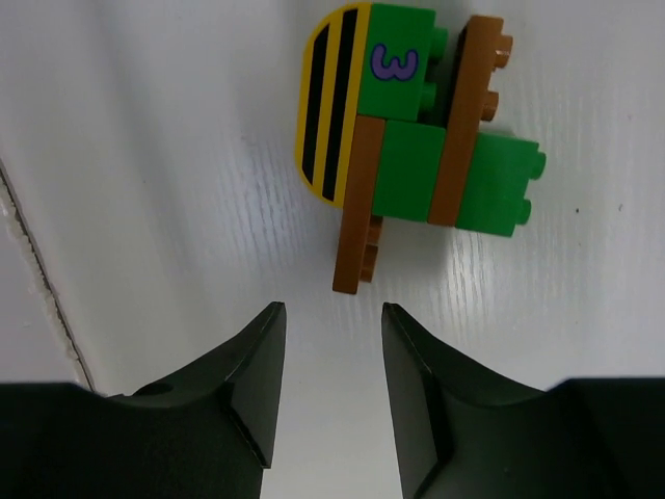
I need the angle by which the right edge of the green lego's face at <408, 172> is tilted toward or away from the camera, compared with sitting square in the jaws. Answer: Toward the camera by 8°.
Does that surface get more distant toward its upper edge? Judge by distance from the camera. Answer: No.
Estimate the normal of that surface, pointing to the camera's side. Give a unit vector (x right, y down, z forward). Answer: x=-0.15, y=0.34, z=-0.93
